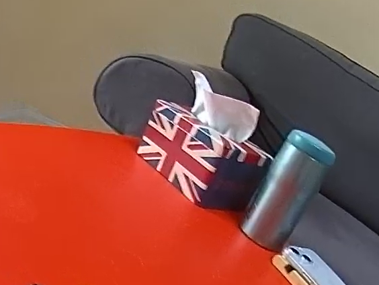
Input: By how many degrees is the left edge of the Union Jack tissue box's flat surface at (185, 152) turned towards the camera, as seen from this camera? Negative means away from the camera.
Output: -47
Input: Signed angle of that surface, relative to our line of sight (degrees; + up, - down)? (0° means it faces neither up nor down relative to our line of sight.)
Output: 9
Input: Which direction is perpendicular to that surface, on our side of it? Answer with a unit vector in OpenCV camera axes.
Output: (-0.72, -0.13, -0.68)
